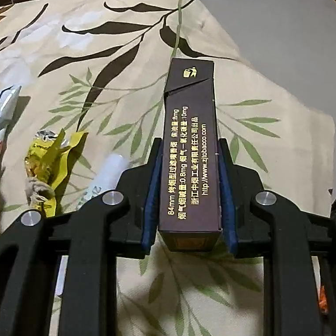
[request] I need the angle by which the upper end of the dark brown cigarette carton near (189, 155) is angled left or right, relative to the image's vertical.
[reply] right by 1 deg
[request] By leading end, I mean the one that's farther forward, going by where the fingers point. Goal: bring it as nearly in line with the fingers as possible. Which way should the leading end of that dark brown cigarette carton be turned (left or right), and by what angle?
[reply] 0 deg
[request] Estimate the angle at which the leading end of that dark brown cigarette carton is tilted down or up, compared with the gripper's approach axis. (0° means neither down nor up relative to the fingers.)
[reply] up by 31 deg
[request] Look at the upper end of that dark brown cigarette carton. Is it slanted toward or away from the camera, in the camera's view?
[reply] away
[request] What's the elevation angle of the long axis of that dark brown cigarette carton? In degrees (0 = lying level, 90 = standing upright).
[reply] 3 deg
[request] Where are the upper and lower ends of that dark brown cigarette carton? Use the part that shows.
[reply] (190, 58) and (188, 251)
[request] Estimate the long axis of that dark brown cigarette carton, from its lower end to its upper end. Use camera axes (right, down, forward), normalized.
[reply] (0.06, -0.90, 0.43)
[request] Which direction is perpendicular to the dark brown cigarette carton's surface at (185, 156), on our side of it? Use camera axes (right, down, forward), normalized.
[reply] (-0.10, -0.43, -0.90)
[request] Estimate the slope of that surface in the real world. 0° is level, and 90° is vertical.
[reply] 4 deg
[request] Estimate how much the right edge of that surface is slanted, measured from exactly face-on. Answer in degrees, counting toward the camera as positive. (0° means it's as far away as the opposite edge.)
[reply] 3
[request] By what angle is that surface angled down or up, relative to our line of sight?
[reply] up by 28 deg
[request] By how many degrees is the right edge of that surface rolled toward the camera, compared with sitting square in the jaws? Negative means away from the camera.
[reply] 2
